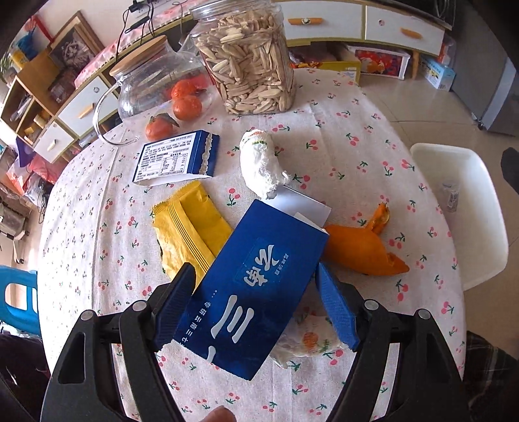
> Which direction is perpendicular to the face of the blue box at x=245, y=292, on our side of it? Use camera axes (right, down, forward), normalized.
[0.01, -0.42, -0.91]
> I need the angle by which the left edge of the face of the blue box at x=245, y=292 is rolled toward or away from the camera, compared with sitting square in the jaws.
1° away from the camera
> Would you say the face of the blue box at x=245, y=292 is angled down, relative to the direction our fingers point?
no
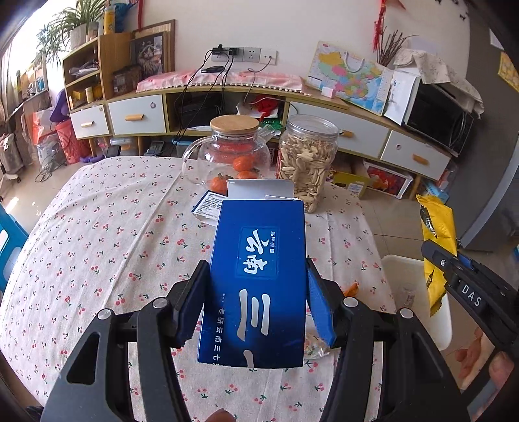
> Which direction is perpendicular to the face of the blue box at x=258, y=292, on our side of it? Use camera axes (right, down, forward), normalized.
[-0.02, -0.59, -0.81]
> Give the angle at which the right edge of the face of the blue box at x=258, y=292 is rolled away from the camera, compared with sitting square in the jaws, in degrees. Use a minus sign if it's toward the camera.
-3
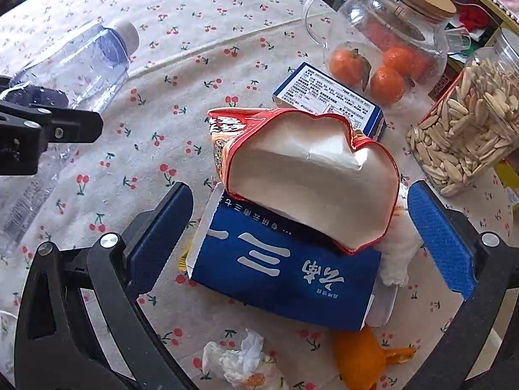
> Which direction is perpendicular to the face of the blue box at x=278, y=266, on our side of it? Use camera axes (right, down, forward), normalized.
[0.31, -0.23, -0.92]
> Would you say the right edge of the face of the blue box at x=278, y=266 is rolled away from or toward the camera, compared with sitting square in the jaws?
away from the camera
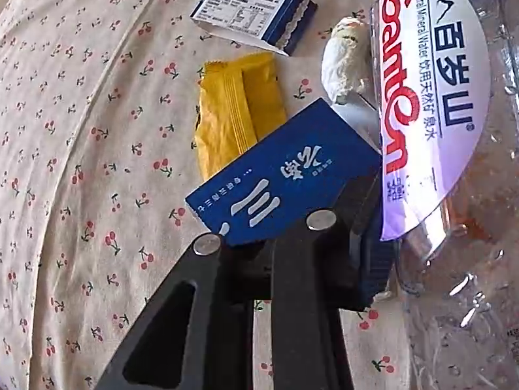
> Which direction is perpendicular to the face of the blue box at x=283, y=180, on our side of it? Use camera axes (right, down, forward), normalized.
[-0.15, -0.37, -0.92]
